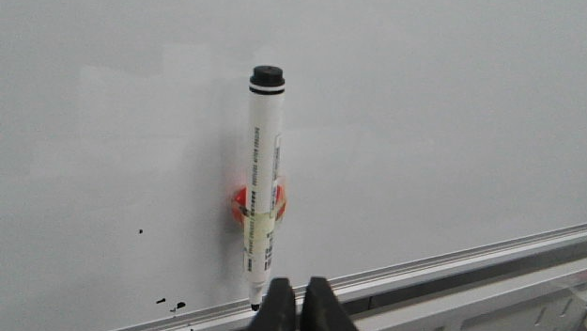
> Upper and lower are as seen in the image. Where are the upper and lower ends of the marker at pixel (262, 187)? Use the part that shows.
(268, 66) and (255, 309)
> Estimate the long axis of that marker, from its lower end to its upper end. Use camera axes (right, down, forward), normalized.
x=0.08, y=-0.89, z=-0.45
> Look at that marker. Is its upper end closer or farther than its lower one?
Closer
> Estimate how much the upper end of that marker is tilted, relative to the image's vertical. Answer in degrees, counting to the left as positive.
-3
